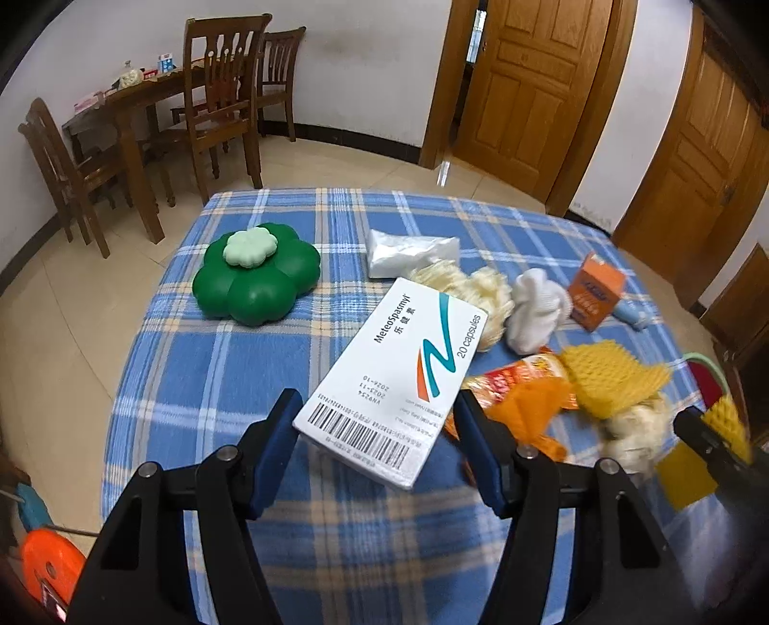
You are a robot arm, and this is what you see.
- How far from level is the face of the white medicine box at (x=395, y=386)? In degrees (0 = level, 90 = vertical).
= 5°
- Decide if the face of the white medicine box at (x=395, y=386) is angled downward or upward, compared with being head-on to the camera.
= up
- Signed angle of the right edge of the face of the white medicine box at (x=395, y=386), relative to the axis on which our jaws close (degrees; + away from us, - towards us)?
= 1
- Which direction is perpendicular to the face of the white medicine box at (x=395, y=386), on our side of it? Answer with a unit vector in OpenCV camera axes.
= x=0.04, y=-0.62, z=-0.79
